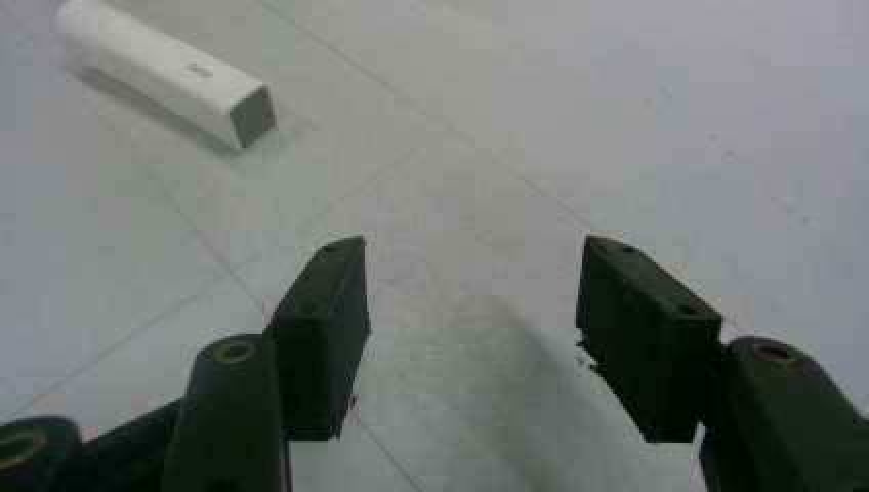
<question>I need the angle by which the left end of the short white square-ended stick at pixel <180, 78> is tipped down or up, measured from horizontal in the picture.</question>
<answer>26 degrees up</answer>
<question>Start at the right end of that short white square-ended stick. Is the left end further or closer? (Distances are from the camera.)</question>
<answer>Further</answer>
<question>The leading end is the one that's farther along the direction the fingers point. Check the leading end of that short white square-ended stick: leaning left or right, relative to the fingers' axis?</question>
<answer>Left</answer>
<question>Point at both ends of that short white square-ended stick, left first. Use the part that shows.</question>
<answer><56, 17> and <275, 125></answer>
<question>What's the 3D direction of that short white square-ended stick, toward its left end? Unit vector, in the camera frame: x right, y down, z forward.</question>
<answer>(-0.87, -0.45, 0.21)</answer>
